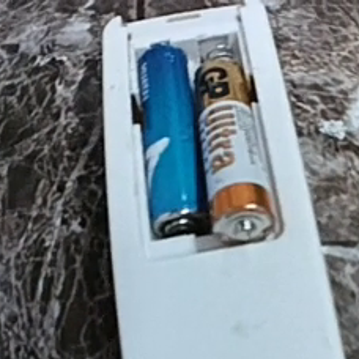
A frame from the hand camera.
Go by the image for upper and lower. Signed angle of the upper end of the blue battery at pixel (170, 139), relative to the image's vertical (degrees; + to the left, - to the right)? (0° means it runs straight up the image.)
6
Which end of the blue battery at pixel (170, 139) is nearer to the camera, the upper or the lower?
The lower end
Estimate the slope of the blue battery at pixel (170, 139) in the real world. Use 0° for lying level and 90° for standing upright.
2°
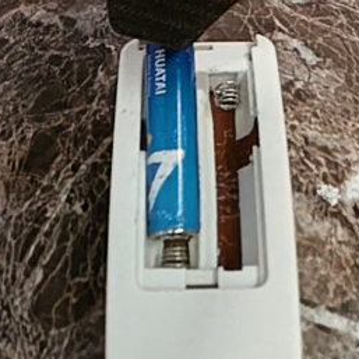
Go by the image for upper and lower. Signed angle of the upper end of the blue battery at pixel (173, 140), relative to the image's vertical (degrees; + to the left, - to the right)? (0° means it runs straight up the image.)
1
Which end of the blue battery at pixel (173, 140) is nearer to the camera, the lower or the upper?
The lower end
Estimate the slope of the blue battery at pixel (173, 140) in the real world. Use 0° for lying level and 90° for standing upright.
9°
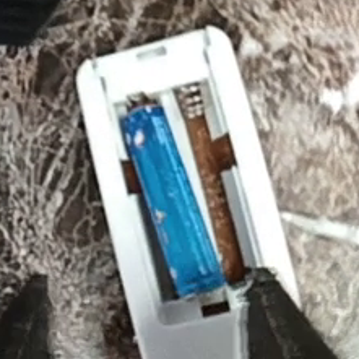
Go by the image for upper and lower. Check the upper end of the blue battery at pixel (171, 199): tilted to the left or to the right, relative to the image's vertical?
To the left
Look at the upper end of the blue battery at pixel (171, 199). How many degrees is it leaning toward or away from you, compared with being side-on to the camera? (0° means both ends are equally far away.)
Away from me by 4°
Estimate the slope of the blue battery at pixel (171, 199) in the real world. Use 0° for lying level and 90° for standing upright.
4°
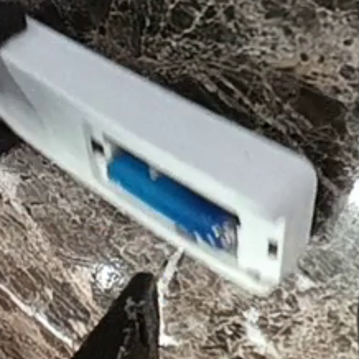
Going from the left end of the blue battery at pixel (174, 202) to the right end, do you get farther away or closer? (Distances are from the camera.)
Closer
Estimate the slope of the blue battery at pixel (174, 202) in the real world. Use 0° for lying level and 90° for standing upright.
0°
